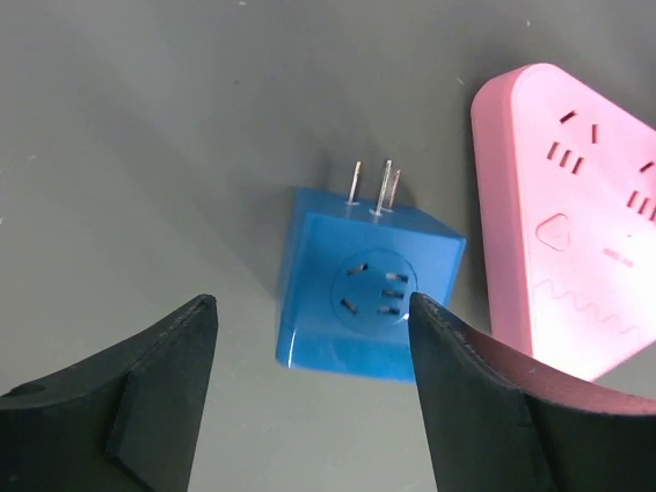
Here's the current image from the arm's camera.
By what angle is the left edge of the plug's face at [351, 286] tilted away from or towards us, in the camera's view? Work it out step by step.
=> Normal (right, down, forward): (0.09, 0.26, -0.96)
Result: towards by 9°
